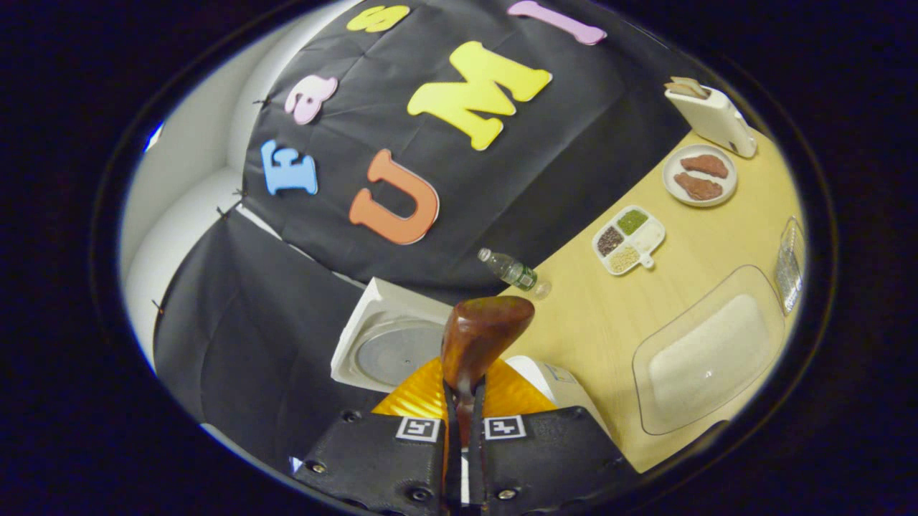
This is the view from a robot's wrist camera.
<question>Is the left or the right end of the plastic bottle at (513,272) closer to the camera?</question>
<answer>The left end.</answer>
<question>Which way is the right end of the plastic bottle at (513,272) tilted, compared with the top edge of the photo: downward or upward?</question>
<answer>Downward.</answer>
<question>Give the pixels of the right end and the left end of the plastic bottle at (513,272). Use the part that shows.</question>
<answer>(548,293) and (478,251)</answer>
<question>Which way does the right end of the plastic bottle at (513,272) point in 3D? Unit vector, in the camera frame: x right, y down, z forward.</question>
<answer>x=0.84, y=0.53, z=0.12</answer>
